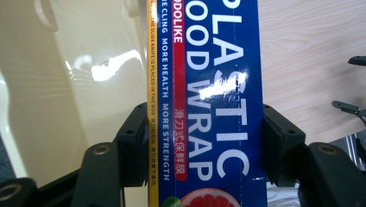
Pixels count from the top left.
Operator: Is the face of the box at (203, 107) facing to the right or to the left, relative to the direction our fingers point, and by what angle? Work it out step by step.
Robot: Normal (right, down, forward): x=0.08, y=-0.11, z=-0.99
Fingers: x=0.00, y=-0.30, z=0.95
Result: 5 deg right
